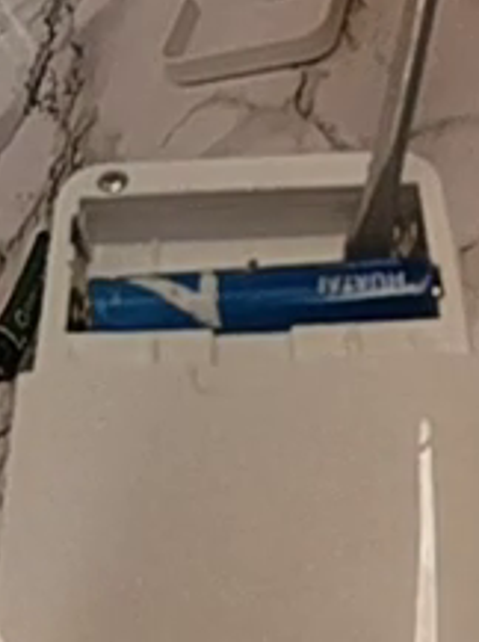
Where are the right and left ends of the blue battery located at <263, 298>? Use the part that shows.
<439, 287> and <86, 308>
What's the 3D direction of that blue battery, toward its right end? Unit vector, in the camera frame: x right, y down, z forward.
[1.00, -0.06, -0.01]
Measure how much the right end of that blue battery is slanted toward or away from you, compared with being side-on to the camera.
1 degree away
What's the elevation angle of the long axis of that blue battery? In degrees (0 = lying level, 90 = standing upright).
22 degrees
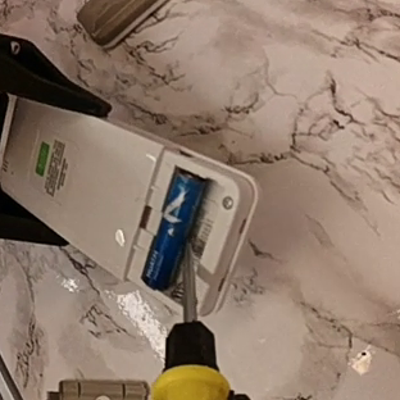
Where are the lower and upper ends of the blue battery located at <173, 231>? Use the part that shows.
<154, 289> and <191, 173>
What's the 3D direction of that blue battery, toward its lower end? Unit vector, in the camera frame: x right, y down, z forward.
[-0.30, 0.94, 0.18]
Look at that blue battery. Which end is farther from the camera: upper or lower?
Lower
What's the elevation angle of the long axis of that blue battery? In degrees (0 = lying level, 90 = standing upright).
19 degrees
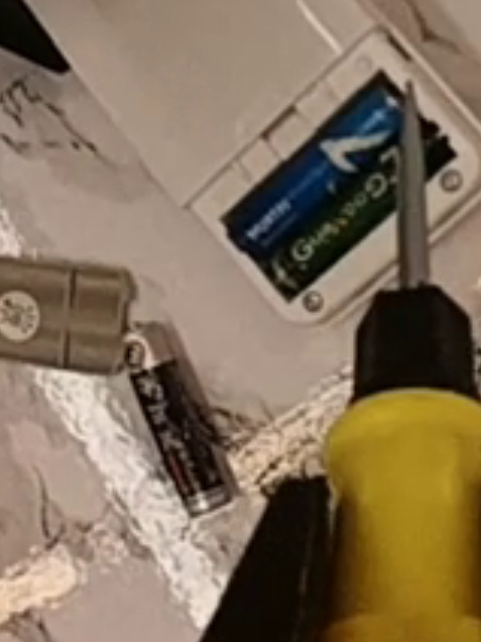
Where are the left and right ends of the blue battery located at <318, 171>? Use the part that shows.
<235, 244> and <401, 96>
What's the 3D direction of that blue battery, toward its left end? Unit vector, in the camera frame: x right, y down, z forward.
[-0.69, 0.58, 0.43]
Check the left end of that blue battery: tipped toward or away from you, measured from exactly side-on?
Away
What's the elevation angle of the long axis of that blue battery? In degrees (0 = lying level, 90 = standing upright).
17 degrees
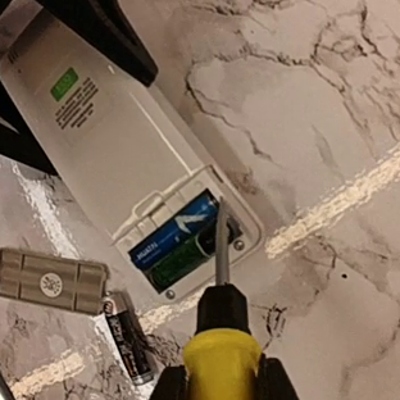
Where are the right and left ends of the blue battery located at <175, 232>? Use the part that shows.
<216, 200> and <133, 263>
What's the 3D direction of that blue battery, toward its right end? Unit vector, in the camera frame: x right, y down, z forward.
[0.75, -0.58, -0.32]
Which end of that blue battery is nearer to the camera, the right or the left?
Right
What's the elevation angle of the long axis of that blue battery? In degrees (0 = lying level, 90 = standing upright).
18 degrees
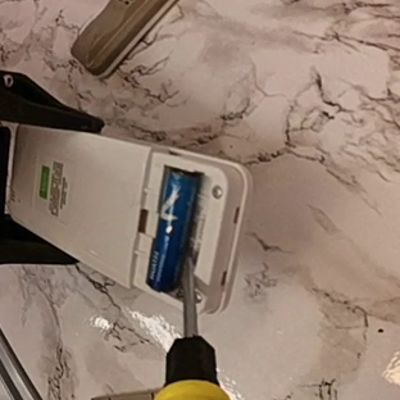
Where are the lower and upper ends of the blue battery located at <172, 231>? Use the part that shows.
<160, 291> and <183, 170>
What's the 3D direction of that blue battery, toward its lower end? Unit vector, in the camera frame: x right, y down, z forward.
[-0.19, 0.97, 0.11]
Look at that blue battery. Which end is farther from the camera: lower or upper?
Lower
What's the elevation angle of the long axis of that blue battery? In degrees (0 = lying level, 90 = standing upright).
17 degrees
